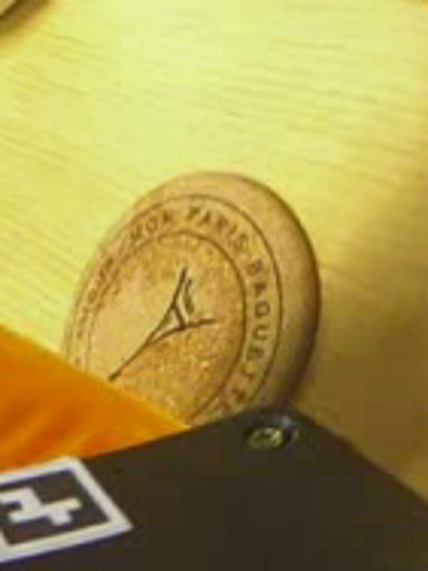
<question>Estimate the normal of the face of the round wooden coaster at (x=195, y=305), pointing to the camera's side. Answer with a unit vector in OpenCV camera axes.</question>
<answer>x=-0.66, y=0.03, z=-0.75</answer>
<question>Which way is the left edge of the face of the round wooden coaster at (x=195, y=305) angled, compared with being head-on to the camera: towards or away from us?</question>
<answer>Away from us.</answer>
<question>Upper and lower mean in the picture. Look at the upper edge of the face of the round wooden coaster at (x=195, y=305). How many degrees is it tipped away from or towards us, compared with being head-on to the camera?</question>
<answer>Towards us by 3°.</answer>
